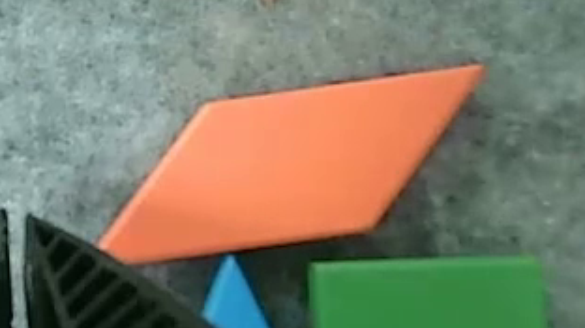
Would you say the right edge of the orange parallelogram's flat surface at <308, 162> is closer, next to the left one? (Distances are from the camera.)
no
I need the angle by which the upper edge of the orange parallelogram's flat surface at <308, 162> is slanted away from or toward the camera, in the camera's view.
12 degrees away
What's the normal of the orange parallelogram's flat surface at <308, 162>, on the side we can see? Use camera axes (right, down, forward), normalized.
(0.14, -0.20, -0.97)
